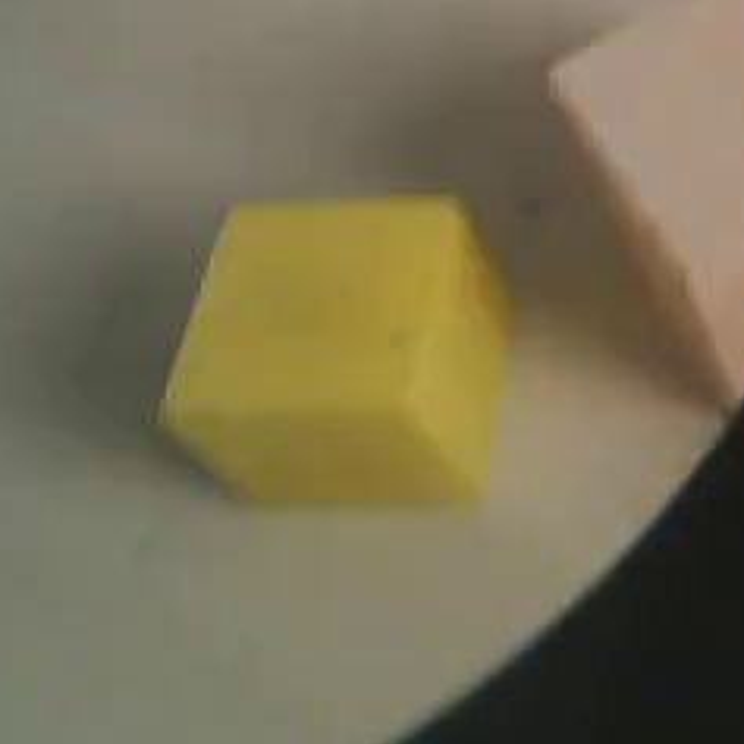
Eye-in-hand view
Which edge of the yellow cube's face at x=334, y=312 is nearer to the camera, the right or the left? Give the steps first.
Normal (right, down, forward): [-0.29, -0.48, -0.83]
Result: right
